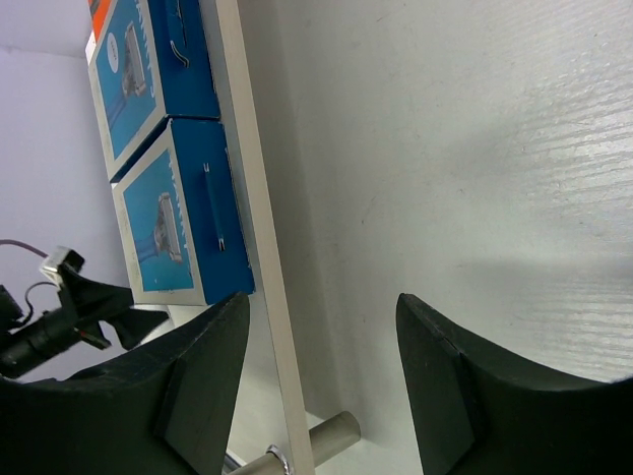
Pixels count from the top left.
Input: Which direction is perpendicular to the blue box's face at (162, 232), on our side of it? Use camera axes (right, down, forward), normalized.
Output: [-0.79, 0.15, -0.60]
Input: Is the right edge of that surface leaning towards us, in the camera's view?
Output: Yes
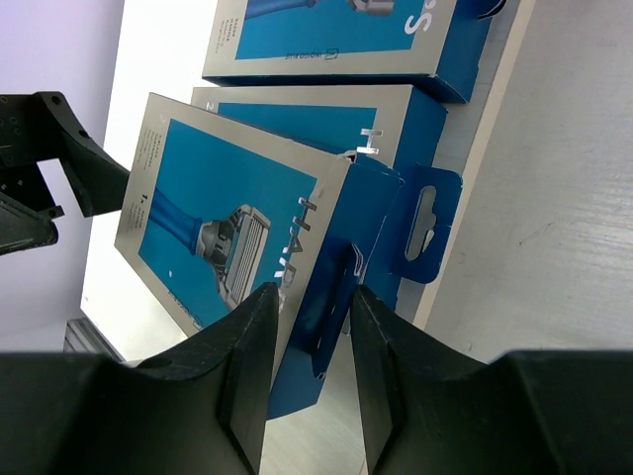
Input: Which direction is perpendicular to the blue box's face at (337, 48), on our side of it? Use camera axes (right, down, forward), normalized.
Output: [-0.67, -0.07, -0.74]
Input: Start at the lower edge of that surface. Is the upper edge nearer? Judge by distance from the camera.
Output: No
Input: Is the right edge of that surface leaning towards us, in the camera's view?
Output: Yes
